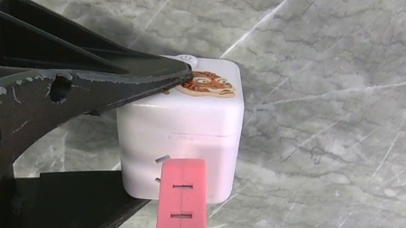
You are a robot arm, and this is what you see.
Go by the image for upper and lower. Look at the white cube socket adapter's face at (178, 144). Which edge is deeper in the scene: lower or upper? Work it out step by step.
Normal (right, down, forward): x=-0.02, y=0.44, z=-0.90
Result: The lower edge
